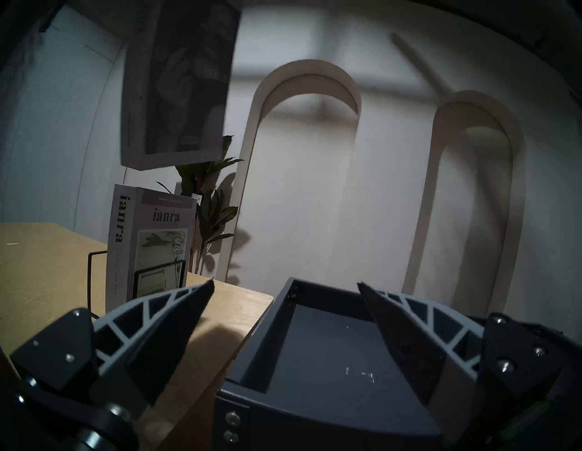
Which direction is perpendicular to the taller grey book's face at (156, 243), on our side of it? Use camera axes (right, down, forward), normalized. [0.97, 0.16, -0.15]
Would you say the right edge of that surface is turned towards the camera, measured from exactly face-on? Nope
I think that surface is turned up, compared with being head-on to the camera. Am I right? Nope
